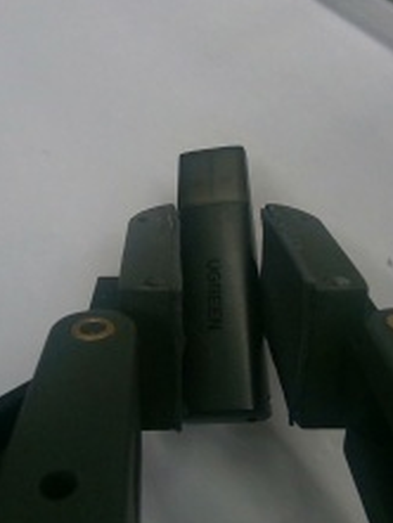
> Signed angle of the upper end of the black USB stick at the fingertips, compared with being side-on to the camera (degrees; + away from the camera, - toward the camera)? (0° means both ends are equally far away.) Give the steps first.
Ends: upper (209, 149); lower (229, 421)
Axis, lower to upper (right, down, forward): x=-0.05, y=-0.90, z=0.44
Result: 25
